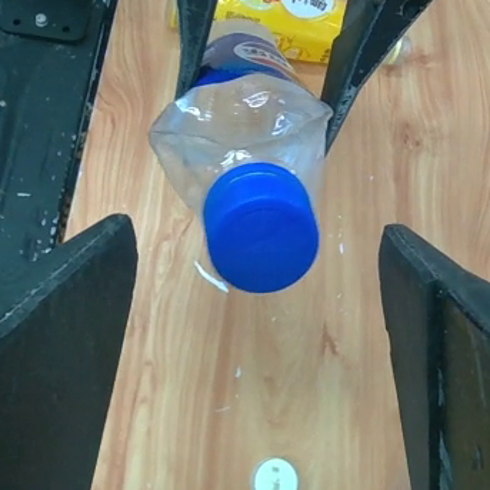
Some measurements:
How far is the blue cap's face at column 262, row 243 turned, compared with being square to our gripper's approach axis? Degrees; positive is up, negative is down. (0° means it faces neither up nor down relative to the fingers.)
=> 29
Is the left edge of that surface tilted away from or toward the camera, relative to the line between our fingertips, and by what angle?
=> 11° toward the camera
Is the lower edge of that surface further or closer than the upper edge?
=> further
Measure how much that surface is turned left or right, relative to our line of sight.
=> 11° right
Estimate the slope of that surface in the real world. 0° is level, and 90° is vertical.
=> 45°
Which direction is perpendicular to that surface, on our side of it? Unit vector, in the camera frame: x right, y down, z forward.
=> x=0.14, y=0.47, z=-0.87
